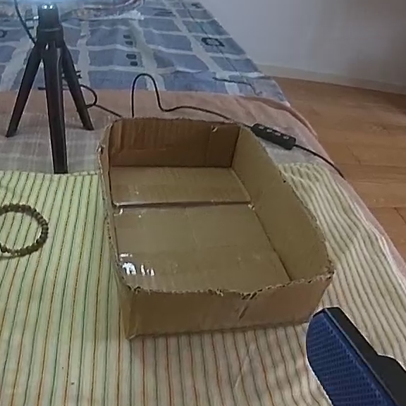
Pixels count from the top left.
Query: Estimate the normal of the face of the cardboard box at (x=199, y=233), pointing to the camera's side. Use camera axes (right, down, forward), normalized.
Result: [0.15, -0.80, -0.58]
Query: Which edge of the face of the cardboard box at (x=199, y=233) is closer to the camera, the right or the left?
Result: Left.
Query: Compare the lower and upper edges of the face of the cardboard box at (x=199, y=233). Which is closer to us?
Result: Lower.
